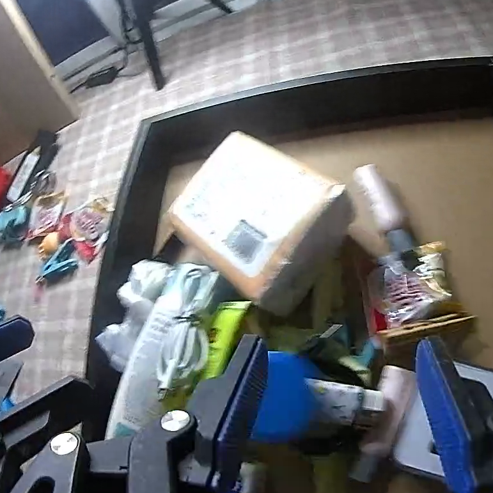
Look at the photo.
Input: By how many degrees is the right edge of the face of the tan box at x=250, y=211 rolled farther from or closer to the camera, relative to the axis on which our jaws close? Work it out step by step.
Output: Normal (right, down, forward): x=-0.52, y=-0.38, z=-0.77
Line between the fingertips: x=0.97, y=0.00, z=-0.23
Result: 19° closer.
